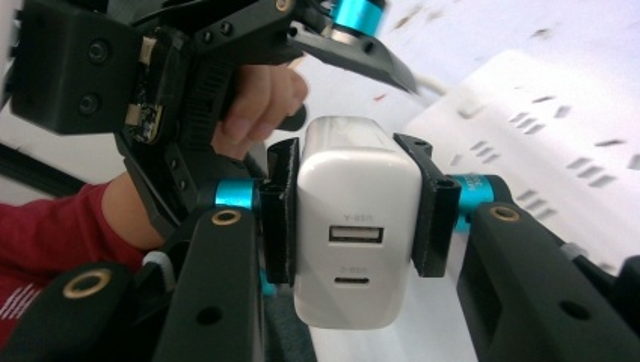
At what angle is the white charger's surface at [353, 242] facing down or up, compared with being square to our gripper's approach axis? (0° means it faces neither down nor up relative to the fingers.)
Down by 1 degree
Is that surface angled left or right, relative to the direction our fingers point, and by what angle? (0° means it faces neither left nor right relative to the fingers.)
Left by 1 degree
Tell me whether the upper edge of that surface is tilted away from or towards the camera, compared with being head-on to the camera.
Towards
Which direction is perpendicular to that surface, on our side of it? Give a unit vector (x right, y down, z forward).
(-0.01, 0.32, -0.95)
